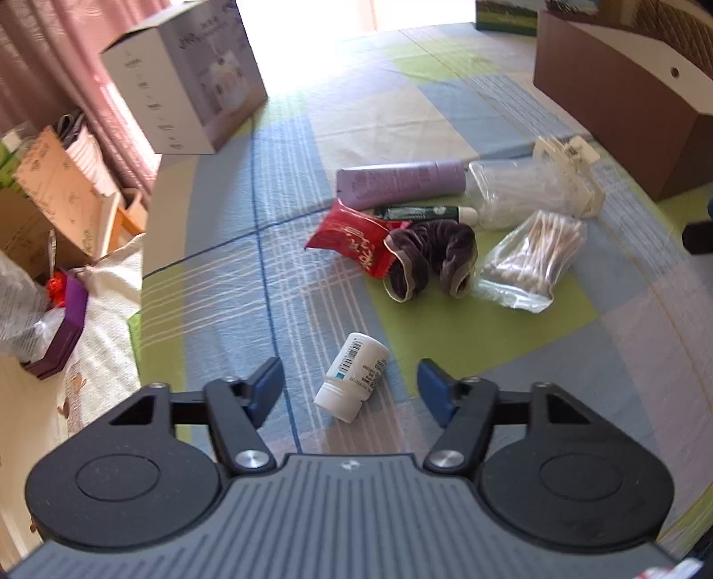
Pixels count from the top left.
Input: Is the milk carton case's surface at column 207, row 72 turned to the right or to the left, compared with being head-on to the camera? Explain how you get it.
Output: Normal (right, down, forward): (0.92, 0.26, -0.28)
Result: right
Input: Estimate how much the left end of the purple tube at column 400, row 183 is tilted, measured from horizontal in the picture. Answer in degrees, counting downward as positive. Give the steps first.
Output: Ends: left column 336, row 193; right column 465, row 175
Result: 8
